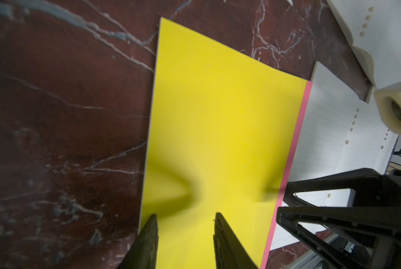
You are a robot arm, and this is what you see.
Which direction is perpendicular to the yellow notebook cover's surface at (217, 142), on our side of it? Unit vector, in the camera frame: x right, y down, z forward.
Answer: [0.54, 0.19, -0.82]
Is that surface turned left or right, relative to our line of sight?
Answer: right
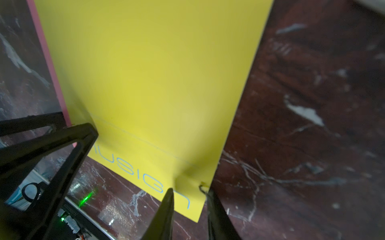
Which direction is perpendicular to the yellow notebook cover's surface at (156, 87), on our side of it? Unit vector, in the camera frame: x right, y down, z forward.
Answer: [-0.34, 0.44, -0.83]
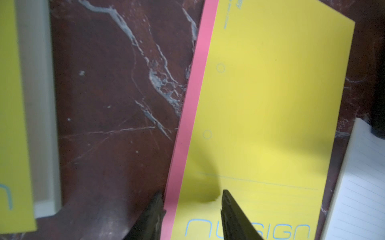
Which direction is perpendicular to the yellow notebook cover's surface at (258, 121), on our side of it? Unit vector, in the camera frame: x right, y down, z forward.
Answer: [0.24, 0.05, -0.97]
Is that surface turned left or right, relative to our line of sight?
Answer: right
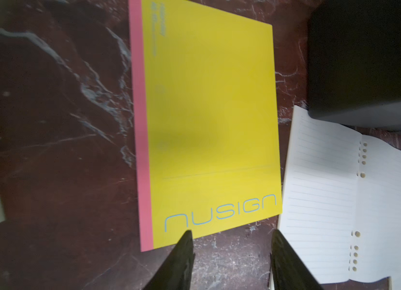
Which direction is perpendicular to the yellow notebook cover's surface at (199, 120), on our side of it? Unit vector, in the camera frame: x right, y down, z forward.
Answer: [0.23, -0.04, -0.97]
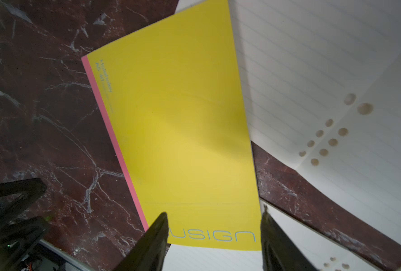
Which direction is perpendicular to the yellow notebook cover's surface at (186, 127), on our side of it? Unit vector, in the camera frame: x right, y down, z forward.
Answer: [-0.32, 0.29, -0.90]
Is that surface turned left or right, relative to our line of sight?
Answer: left
